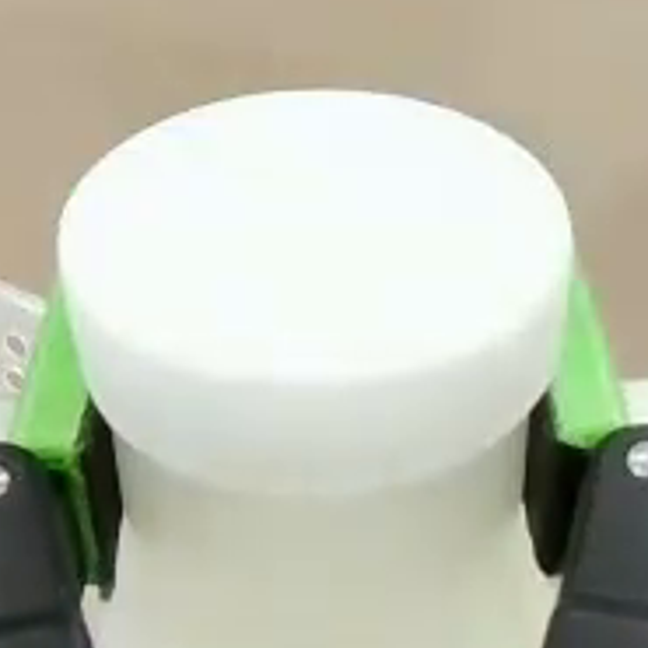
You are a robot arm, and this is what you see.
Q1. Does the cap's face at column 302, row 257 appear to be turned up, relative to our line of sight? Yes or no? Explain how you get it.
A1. Normal (right, down, forward): [0.01, -0.77, -0.64]
Result: Yes.

